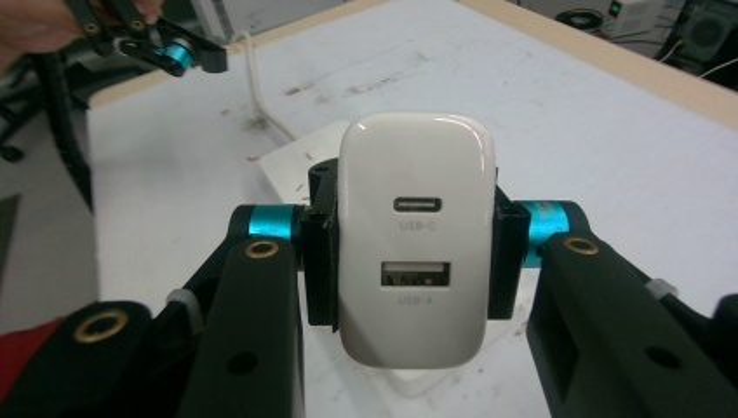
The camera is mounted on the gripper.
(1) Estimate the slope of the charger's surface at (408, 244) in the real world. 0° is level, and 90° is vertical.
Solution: 48°
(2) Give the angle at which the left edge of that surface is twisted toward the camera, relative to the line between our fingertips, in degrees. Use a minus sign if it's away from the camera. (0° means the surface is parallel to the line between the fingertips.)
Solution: -3
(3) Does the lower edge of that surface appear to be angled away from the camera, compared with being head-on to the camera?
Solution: Yes
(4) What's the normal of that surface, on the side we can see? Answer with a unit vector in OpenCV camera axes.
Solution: x=-0.04, y=0.13, z=-0.99
